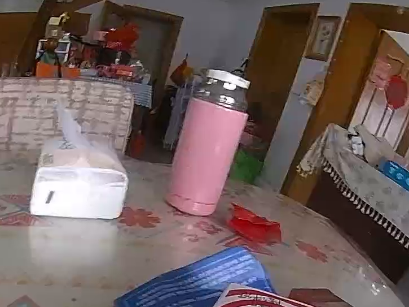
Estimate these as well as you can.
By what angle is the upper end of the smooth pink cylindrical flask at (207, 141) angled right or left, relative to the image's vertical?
Right by 16 degrees.

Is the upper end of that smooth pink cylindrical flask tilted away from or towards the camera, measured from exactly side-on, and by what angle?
Towards by 5 degrees.

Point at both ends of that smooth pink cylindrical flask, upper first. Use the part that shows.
(227, 72) and (187, 213)

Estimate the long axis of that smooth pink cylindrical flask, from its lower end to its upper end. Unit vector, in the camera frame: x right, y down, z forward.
(0.27, -0.95, -0.13)

